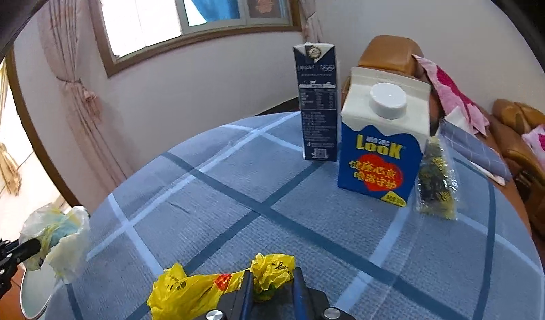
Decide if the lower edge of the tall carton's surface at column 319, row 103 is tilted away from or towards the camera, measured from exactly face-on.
away

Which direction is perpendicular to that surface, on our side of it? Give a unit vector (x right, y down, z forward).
[-0.23, 0.54, -0.81]

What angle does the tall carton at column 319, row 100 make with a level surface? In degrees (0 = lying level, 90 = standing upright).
87 deg

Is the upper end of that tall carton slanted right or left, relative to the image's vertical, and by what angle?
6 deg left

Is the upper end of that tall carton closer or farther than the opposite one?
closer

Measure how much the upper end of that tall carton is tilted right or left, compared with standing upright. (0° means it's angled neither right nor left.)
3 deg left

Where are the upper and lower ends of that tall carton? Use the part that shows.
column 311, row 42 and column 323, row 161

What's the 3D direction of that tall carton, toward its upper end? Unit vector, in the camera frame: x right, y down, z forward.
[-0.18, -0.84, -0.51]

